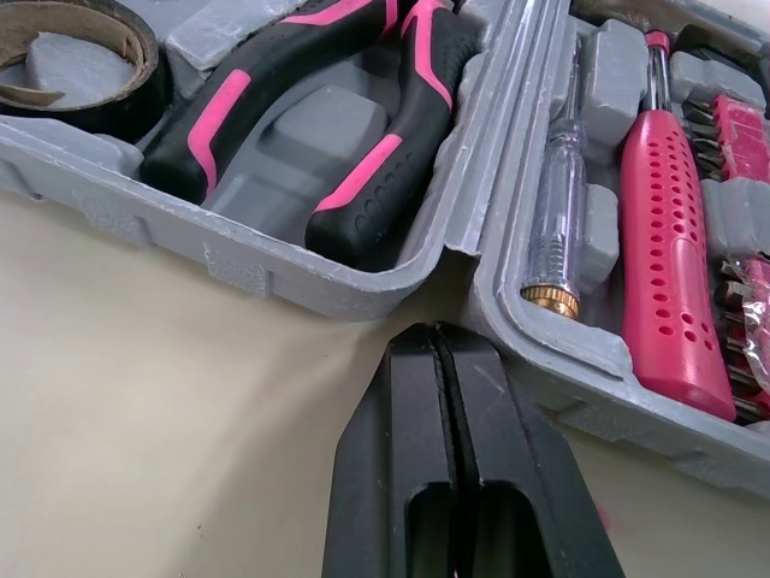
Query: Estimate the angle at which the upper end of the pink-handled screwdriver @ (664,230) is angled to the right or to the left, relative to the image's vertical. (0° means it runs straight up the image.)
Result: To the left by 4°
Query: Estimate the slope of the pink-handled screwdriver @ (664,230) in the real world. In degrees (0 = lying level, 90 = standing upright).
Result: 3°
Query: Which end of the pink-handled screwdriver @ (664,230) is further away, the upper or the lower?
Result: The upper end
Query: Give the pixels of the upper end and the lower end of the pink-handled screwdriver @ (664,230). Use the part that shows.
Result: (650,32) and (675,418)
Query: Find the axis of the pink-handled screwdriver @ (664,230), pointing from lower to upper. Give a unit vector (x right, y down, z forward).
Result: (0.29, -0.77, 0.57)
